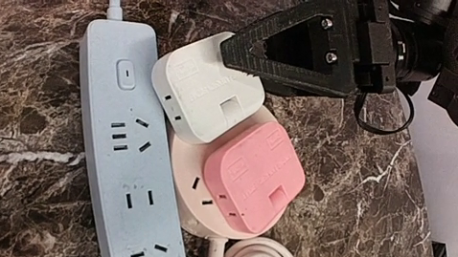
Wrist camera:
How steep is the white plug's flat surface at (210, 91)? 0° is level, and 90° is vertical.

14°

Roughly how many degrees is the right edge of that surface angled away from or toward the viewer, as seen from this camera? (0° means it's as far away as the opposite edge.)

away by 30°

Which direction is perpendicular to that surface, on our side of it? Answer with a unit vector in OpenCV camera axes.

(0.54, -0.04, -0.84)

